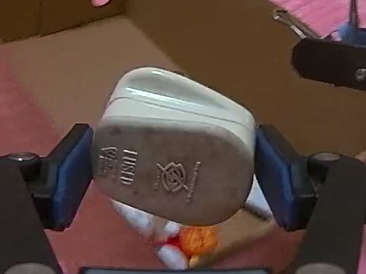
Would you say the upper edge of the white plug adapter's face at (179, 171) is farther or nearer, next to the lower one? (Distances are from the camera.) nearer
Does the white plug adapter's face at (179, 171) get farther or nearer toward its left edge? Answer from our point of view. farther
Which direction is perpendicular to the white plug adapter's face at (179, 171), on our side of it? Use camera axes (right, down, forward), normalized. [-0.15, 0.48, -0.87]
